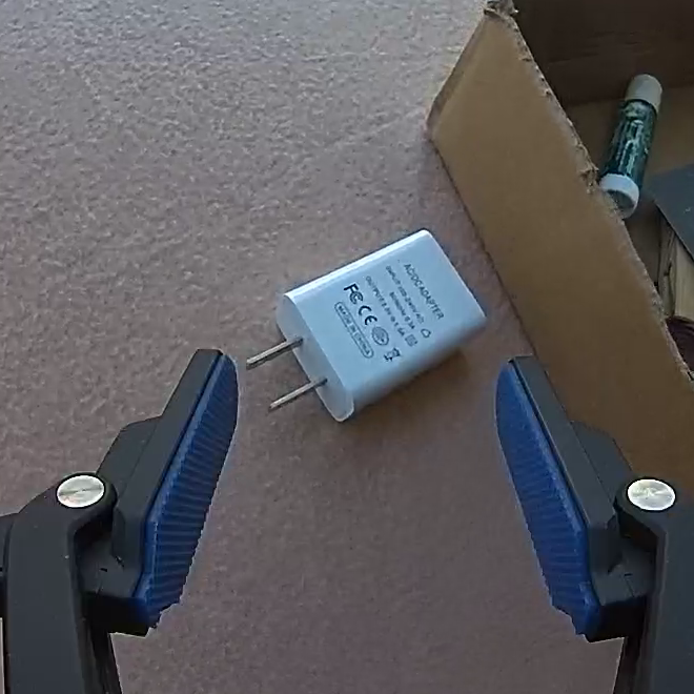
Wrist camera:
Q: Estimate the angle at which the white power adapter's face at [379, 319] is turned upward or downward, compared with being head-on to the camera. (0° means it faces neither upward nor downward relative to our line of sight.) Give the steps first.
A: Normal (right, down, forward): x=0.24, y=-0.28, z=-0.93
Result: 19° upward
